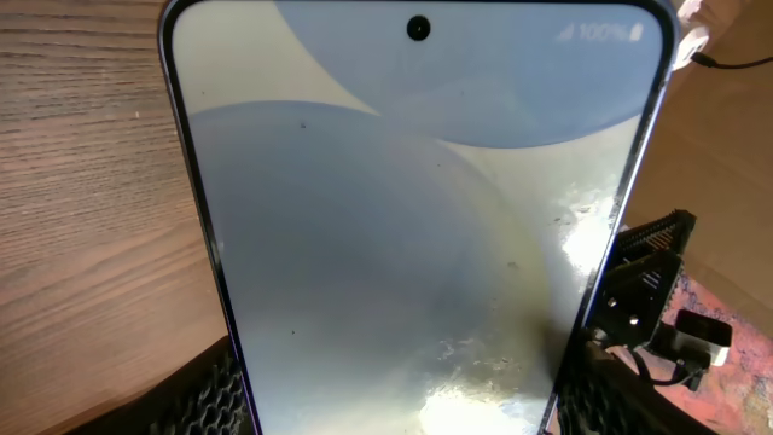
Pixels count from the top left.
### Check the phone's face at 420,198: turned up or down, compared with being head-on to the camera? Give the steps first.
Normal (right, down, forward): (-0.03, 0.44, -0.90)
Result: down

